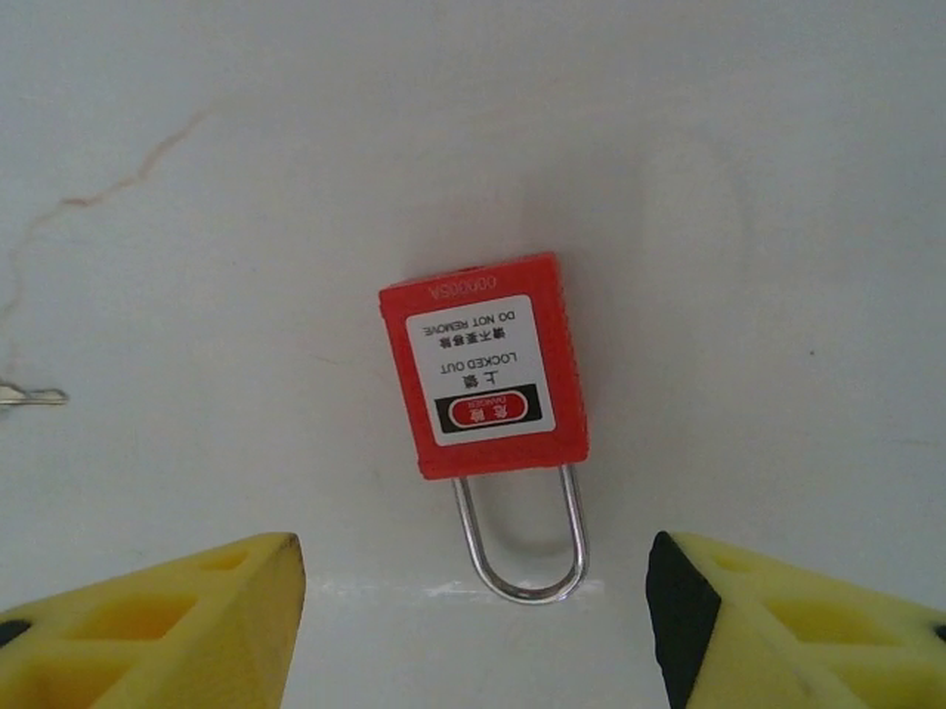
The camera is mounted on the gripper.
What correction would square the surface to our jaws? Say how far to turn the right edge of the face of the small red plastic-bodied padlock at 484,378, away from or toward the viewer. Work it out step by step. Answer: Normal (right, down, forward): [-0.16, 0.24, -0.96]
Line between the fingertips: [1.00, 0.01, 0.00]
Result: Turn it 9° away from the viewer
